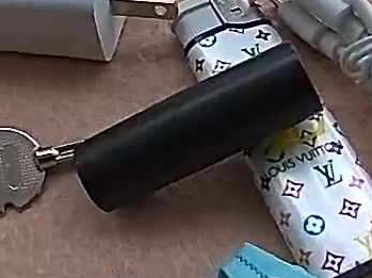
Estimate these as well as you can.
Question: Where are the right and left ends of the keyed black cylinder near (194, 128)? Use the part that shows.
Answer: (307, 74) and (81, 183)

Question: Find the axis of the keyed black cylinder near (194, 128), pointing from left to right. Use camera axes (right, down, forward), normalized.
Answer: (0.89, -0.43, -0.14)

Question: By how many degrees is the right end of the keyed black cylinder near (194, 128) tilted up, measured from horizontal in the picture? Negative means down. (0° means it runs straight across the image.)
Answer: 26

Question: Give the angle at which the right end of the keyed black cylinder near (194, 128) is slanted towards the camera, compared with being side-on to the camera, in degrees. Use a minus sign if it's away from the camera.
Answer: 7

